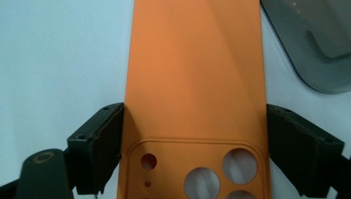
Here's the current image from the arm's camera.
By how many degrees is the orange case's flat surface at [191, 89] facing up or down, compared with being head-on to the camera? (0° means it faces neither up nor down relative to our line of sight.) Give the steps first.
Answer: Normal (right, down, forward): (-0.03, -0.23, -0.97)
Result: 17° up
